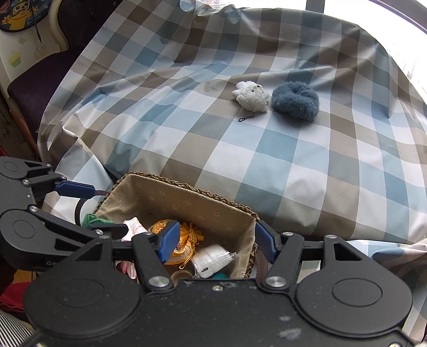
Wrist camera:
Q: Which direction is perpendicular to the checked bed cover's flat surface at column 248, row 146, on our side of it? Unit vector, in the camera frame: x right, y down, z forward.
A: [-0.07, -0.56, -0.82]
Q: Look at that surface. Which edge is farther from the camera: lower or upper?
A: The upper edge
